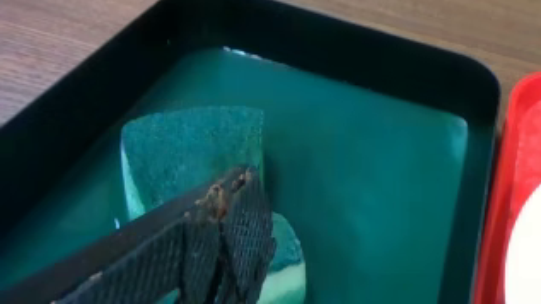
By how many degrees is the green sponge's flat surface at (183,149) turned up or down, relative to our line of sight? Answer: 29° up
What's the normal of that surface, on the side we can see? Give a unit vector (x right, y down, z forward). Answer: x=0.12, y=-0.48, z=-0.87
